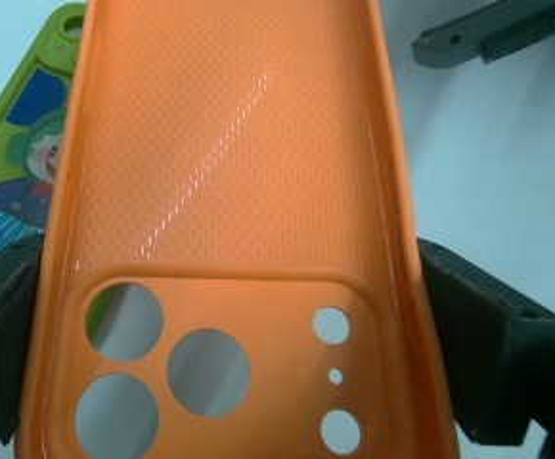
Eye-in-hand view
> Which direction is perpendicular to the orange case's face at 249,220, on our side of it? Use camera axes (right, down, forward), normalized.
x=0.19, y=-0.36, z=-0.91
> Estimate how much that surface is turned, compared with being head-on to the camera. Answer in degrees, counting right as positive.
8
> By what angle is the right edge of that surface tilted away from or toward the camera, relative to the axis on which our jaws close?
1 degree toward
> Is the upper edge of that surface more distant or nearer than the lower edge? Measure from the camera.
more distant
